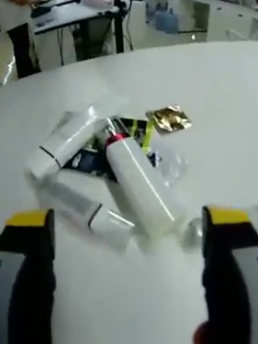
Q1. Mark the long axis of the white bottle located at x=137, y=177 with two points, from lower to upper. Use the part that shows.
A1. x=169, y=233 and x=106, y=120

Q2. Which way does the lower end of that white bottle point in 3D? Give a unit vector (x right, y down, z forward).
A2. (0.42, 0.79, -0.45)

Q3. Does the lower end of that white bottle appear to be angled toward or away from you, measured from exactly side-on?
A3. Toward

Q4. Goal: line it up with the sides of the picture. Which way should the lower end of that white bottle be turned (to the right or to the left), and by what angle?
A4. Turn it left by 29°

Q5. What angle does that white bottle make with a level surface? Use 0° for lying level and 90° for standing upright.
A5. 5°

